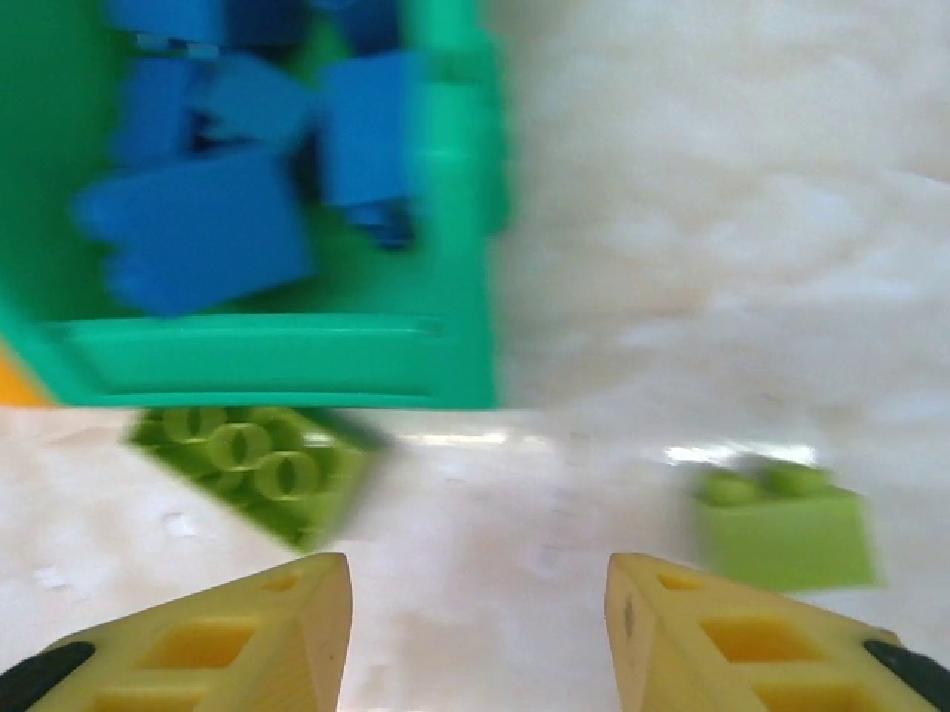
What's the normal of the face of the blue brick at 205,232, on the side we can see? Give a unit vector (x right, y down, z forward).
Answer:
x=0.53, y=0.19, z=-0.83
